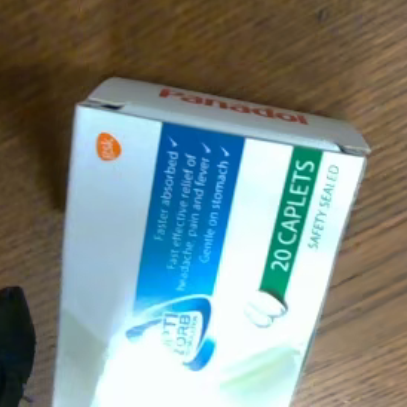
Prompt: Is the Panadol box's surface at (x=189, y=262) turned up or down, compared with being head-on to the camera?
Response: down

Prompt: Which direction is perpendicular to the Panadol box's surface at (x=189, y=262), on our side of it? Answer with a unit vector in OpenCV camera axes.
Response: (-0.06, 0.43, -0.90)

